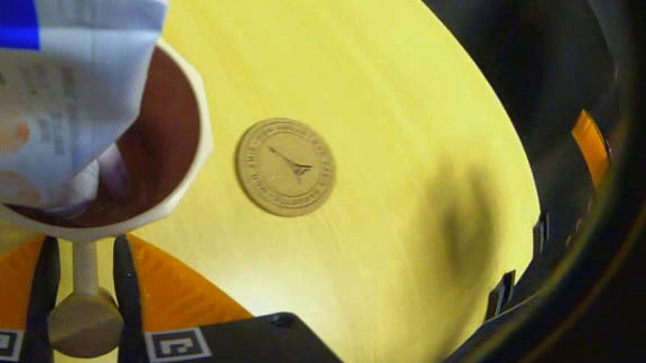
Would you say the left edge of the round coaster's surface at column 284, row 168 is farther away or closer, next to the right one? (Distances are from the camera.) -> Closer
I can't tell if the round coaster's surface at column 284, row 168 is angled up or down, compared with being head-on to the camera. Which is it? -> Up
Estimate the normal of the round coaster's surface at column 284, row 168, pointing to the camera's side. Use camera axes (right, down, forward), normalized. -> (0.54, -0.29, -0.79)
